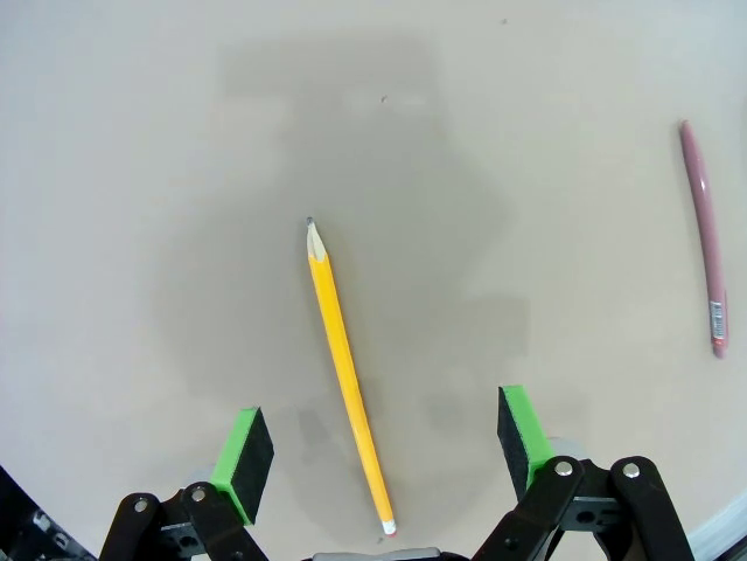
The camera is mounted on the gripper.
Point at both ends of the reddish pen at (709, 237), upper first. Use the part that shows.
(682, 121) and (720, 357)
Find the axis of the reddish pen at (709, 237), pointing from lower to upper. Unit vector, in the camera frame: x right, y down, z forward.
[-0.48, -0.83, -0.31]
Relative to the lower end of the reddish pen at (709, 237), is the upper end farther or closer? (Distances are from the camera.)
Closer.
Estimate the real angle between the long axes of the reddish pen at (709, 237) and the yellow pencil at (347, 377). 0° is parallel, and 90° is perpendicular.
18°.
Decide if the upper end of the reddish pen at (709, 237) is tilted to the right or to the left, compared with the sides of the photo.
To the left.
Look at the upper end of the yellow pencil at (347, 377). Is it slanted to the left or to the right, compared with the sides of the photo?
To the left.
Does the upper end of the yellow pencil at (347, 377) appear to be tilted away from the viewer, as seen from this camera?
No.
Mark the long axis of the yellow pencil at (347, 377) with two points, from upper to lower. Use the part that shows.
(309, 218) and (390, 535)
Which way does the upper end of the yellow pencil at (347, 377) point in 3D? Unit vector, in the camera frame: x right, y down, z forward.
[-0.18, -0.92, -0.35]
